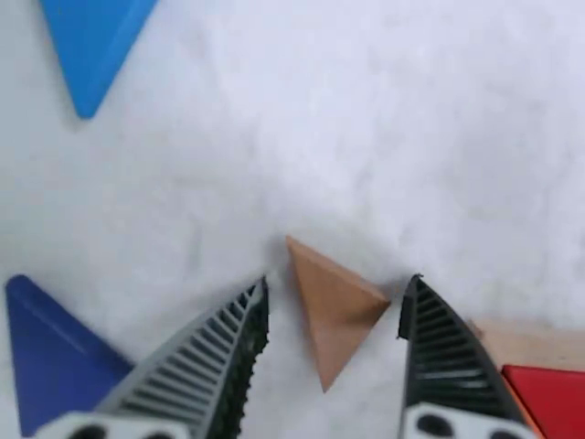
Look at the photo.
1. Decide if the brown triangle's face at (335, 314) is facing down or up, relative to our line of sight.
Down.
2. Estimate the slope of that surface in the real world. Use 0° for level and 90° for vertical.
4 degrees.
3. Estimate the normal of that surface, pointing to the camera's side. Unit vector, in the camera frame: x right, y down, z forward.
[0.03, 0.23, -0.97]
